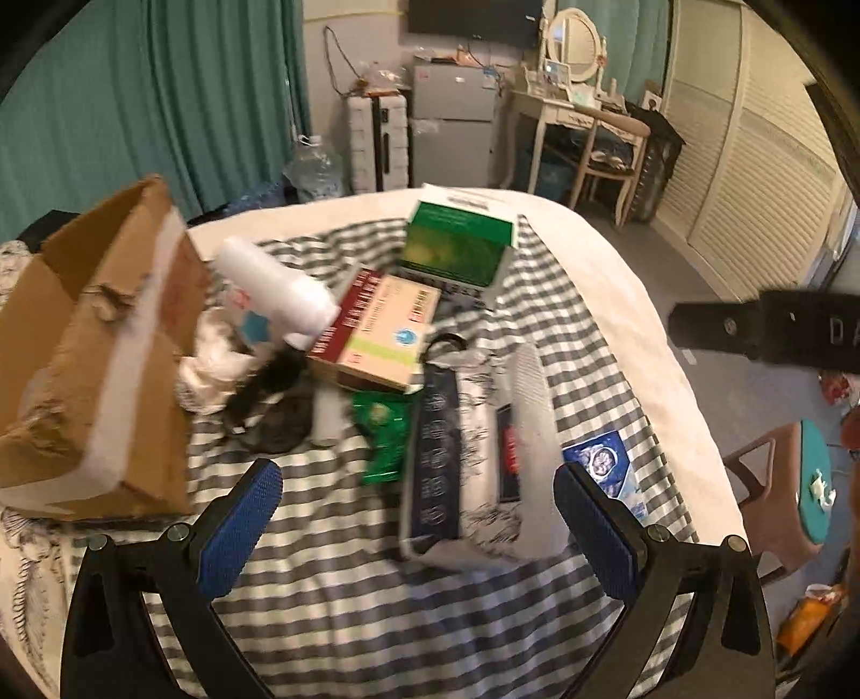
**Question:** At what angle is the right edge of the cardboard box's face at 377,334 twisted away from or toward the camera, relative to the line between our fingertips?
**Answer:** away from the camera by 7°

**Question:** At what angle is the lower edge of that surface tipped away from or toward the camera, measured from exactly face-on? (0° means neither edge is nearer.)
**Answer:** toward the camera by 42°

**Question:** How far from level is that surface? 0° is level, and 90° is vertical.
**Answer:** 7°

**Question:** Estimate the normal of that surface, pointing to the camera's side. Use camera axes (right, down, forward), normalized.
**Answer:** x=0.17, y=-0.63, z=-0.76

